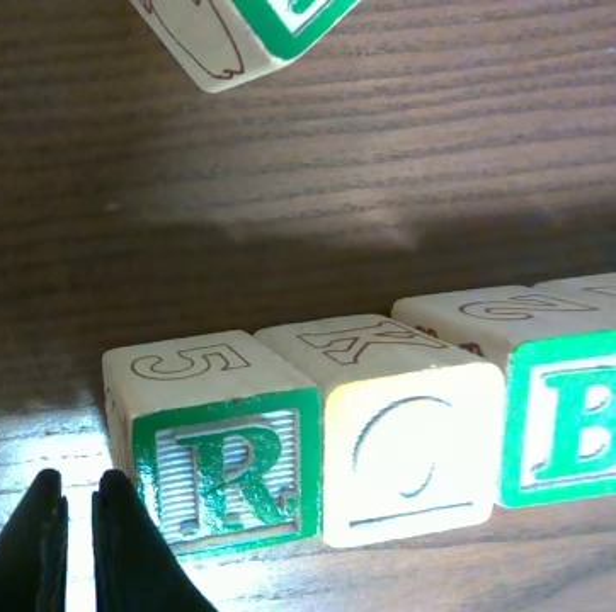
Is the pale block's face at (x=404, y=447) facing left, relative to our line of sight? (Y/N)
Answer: N
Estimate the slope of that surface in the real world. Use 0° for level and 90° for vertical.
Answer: 3 degrees.
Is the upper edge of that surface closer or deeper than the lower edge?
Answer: Closer.
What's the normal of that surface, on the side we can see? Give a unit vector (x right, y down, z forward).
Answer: (0.44, 0.20, -0.87)
